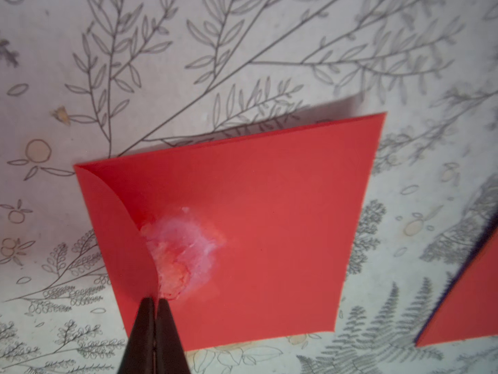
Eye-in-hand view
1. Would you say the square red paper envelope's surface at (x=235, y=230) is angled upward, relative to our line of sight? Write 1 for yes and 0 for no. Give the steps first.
Normal (right, down, forward): [0.41, 0.43, -0.80]
Result: 0
